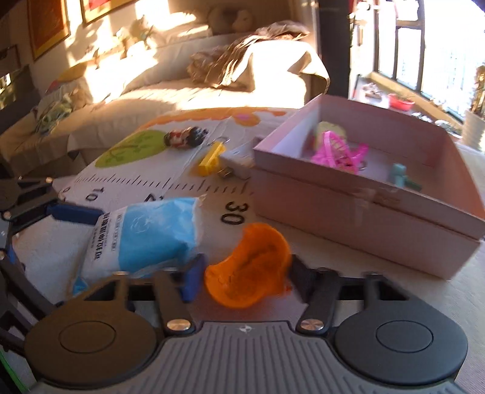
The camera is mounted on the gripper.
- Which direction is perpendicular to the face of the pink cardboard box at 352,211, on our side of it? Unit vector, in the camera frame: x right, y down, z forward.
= x=-0.54, y=0.54, z=-0.64
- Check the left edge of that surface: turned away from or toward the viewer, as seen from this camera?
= away
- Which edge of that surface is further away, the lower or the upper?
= lower
